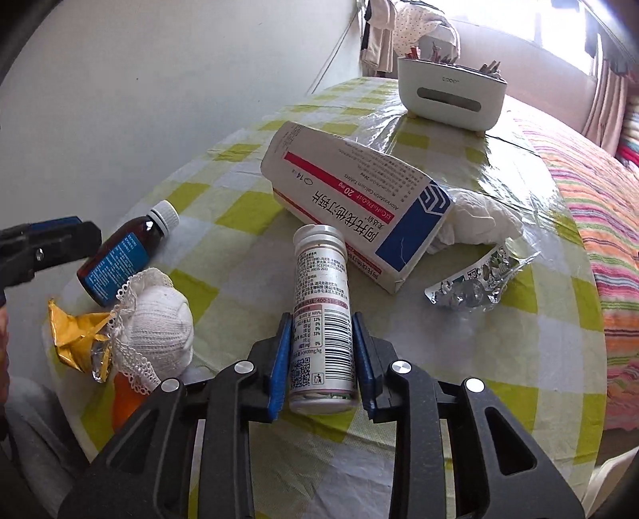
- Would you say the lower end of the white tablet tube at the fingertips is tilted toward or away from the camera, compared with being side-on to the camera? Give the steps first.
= Ends: lower (325, 415); upper (319, 224)
Axis, upper to lower (right, down, forward): x=0.02, y=0.72, z=-0.70
Result: toward
